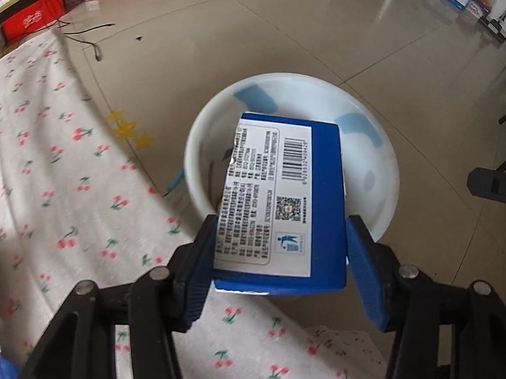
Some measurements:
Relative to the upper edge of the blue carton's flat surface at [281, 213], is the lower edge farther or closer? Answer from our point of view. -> closer
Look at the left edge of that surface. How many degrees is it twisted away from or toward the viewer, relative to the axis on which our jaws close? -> toward by 5°
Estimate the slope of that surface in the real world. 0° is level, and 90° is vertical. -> 8°
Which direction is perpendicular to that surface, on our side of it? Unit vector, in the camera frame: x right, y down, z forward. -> x=0.01, y=-0.45, z=-0.89
